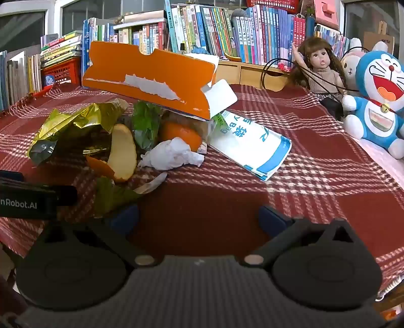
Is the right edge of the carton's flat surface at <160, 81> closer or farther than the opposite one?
Closer

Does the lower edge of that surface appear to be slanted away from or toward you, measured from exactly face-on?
Away

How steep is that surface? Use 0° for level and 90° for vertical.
90°

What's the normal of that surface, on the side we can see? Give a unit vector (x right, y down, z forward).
(-0.12, 0.60, -0.79)

